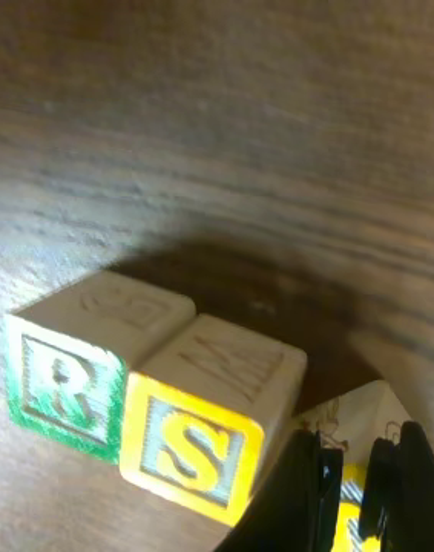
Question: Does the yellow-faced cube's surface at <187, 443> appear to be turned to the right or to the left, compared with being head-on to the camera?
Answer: left

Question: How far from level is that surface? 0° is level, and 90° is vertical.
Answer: 2°

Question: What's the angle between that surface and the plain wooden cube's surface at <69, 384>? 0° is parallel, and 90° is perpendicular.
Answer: 2°

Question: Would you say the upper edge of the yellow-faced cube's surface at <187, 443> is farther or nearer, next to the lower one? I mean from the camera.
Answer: nearer

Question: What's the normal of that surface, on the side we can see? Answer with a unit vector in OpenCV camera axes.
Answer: (-0.44, 0.31, -0.84)

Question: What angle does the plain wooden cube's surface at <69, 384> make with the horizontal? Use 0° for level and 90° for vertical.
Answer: 1°

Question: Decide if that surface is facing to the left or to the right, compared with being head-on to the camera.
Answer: left

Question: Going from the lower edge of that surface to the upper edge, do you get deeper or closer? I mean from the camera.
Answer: closer

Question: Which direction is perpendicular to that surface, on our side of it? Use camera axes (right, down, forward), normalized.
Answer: (-0.45, 0.33, -0.83)

